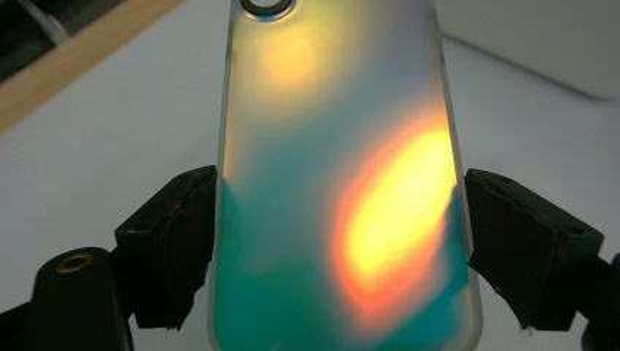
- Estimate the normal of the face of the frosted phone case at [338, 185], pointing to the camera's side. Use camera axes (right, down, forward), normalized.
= x=-0.03, y=-0.23, z=-0.97
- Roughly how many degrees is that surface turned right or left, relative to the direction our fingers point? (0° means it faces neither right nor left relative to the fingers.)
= 2° left.
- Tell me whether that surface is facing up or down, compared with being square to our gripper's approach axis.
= Up.
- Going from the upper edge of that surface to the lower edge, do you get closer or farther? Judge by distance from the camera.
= Closer.
